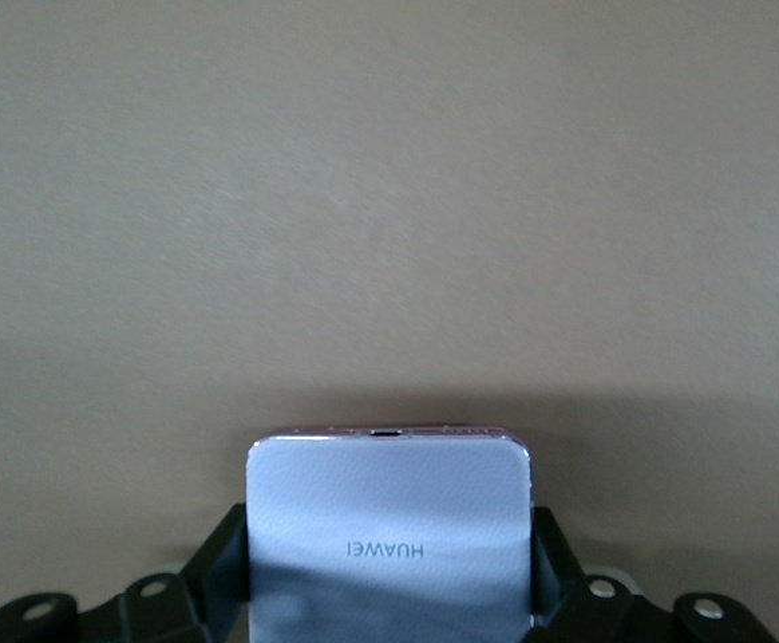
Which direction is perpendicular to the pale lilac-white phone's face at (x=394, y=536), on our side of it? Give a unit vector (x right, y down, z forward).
[-0.11, -0.04, -0.99]
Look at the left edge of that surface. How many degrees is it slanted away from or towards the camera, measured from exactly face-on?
6 degrees away
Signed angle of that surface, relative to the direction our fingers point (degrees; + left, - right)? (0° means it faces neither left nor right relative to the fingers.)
2
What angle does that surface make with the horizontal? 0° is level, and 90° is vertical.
3 degrees
